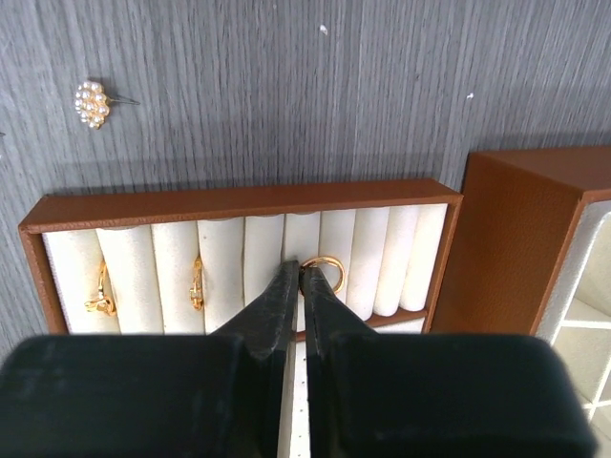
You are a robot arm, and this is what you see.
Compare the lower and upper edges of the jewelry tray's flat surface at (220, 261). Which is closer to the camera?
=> the upper edge
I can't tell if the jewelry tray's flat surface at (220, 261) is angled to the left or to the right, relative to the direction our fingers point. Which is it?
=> to the right
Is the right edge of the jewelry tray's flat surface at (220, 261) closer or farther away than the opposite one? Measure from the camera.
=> farther away
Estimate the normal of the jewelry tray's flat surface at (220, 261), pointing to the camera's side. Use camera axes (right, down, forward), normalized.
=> x=0.32, y=0.42, z=-0.85
